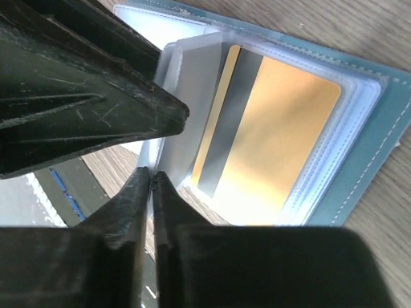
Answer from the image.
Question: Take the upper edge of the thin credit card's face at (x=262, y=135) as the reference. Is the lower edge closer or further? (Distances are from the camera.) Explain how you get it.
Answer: Normal (right, down, forward): (-0.54, 0.27, -0.80)
Result: further

